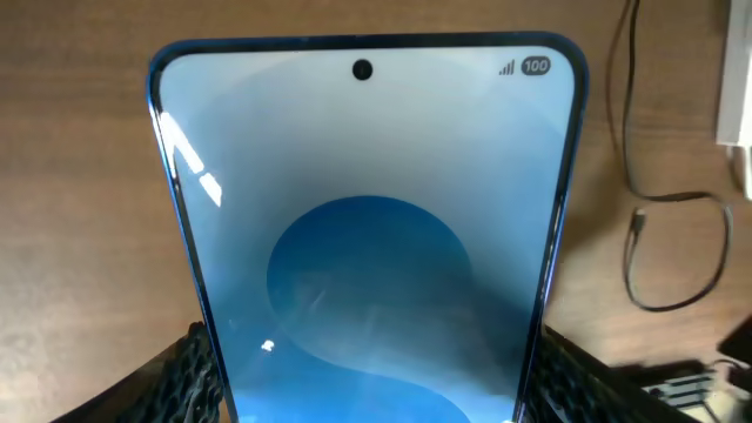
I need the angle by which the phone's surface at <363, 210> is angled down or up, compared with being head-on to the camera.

down by 22°

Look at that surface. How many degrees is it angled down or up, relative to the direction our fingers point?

up by 4°

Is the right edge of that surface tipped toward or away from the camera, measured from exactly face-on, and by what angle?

toward the camera by 3°

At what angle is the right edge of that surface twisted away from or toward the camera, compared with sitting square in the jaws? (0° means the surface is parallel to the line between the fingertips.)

toward the camera by 1°

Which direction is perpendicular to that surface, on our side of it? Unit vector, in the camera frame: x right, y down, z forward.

(-0.02, 0.38, -0.92)

